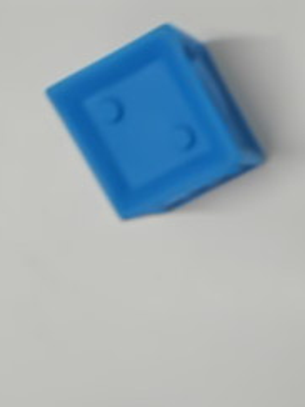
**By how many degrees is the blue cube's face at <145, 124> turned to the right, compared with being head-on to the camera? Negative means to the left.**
-19

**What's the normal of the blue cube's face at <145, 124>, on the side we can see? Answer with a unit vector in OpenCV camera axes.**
(-0.33, 0.02, -0.94)

